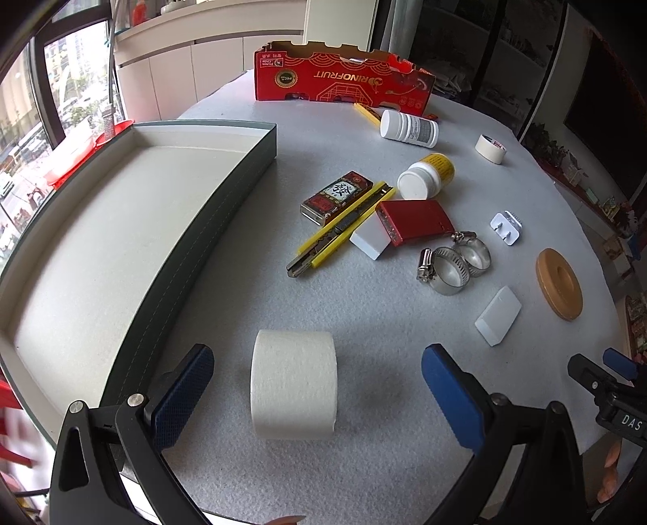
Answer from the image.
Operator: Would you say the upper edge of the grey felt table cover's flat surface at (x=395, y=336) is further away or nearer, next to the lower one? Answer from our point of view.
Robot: Further away.
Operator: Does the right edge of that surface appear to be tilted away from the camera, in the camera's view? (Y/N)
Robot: Y
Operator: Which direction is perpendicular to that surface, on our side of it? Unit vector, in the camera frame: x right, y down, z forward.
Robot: [0.11, -0.57, -0.82]
